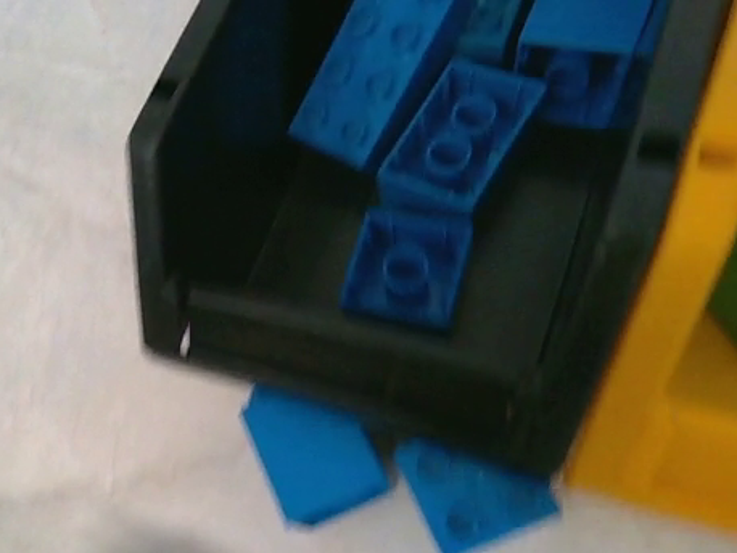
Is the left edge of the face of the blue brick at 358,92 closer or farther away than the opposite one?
farther away
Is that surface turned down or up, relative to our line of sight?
up
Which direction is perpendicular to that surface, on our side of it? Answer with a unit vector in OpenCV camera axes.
(-0.27, -0.15, -0.95)
